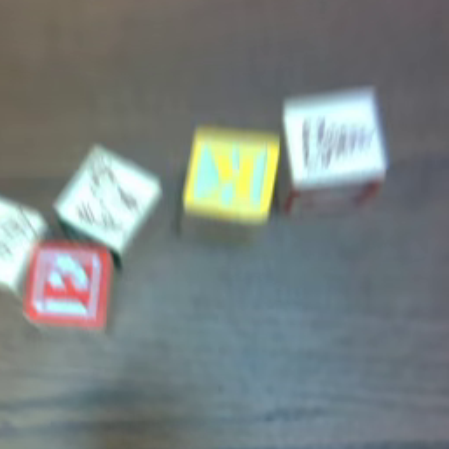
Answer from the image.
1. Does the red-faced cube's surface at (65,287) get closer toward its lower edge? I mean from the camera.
yes
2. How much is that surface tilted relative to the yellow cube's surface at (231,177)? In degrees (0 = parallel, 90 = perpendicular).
2°
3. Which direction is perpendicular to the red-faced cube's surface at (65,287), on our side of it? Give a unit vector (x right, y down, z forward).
x=0.10, y=-0.34, z=-0.93
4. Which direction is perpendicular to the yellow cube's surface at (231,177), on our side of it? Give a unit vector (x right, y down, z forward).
x=0.09, y=-0.32, z=-0.94
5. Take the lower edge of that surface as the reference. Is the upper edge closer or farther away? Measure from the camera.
farther away
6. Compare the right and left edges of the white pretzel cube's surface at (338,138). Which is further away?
the right edge
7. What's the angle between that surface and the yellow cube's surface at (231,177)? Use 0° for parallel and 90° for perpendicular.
1°
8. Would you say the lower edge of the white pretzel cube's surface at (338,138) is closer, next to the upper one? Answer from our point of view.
yes
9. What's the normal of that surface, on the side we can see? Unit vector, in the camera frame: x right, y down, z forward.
x=0.10, y=-0.31, z=-0.95
